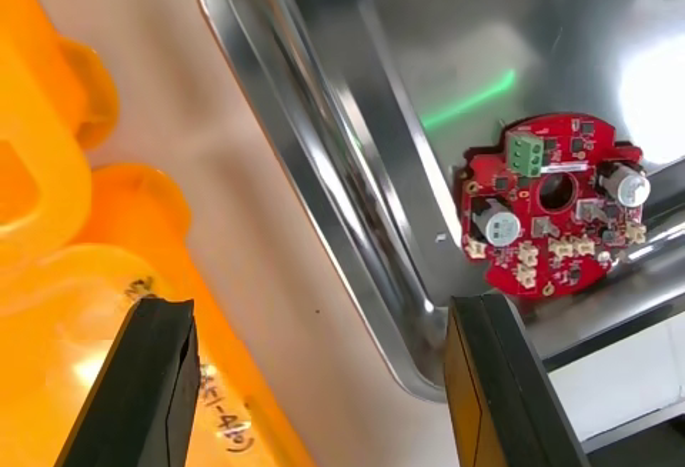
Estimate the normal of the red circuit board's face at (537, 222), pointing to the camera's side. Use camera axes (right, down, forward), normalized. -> [0.16, 0.44, -0.88]
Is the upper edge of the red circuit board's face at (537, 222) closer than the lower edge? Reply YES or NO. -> YES
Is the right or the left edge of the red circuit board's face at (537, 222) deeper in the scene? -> right
